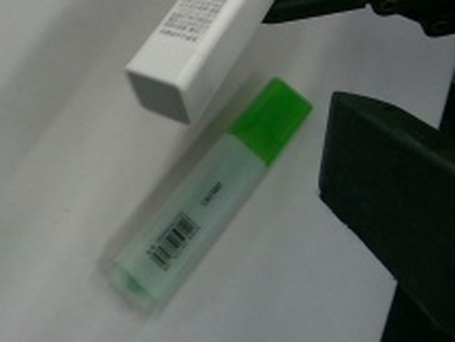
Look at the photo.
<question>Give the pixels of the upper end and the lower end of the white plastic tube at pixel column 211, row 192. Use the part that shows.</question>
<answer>column 292, row 89 and column 127, row 297</answer>
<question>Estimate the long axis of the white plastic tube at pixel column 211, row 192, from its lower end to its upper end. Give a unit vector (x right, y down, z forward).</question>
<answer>(0.58, -0.73, 0.37)</answer>
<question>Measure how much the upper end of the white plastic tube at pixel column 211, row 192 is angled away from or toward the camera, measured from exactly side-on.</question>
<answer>20 degrees away from the camera</answer>
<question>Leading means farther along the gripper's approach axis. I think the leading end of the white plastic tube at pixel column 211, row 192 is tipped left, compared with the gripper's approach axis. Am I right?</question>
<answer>no</answer>
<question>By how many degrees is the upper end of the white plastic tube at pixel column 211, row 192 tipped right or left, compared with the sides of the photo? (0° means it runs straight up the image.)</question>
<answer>38 degrees right</answer>
